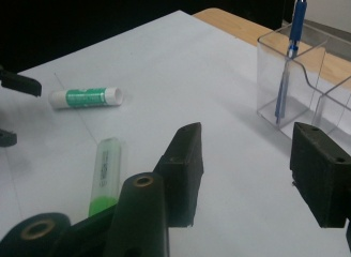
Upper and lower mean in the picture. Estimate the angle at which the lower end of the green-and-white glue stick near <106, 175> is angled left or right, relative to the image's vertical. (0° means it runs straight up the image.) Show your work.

Ends: lower <103, 215>; upper <110, 138>
Result: 5° left

